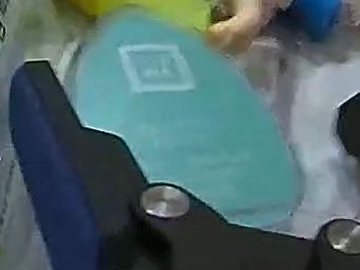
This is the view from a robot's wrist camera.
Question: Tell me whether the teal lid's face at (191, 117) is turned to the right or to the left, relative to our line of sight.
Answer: Right

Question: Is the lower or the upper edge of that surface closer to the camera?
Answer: Lower

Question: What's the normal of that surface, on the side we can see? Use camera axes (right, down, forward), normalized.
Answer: (0.28, -0.65, -0.70)

